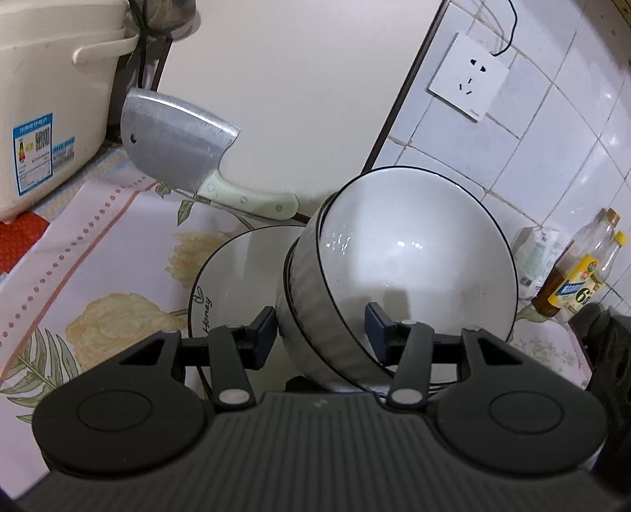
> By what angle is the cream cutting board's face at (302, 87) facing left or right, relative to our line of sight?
3° left
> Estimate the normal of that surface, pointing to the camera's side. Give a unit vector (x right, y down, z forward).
[-0.01, 0.52, -0.85]
